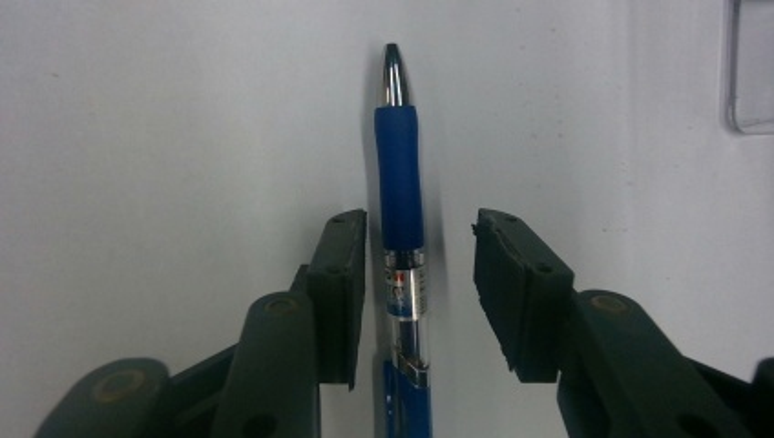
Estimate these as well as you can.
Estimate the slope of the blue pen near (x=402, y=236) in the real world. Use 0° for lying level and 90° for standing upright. 2 deg
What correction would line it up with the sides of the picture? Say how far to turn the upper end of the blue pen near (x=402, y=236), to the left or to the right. turn it 3 deg to the right
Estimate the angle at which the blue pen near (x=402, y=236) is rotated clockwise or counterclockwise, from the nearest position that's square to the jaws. 4 deg counterclockwise
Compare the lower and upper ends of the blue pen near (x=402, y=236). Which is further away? the lower end
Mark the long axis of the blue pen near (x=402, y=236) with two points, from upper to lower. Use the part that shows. (x=392, y=44) and (x=413, y=437)
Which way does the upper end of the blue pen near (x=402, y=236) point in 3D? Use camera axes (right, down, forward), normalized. (-0.06, -0.99, -0.15)
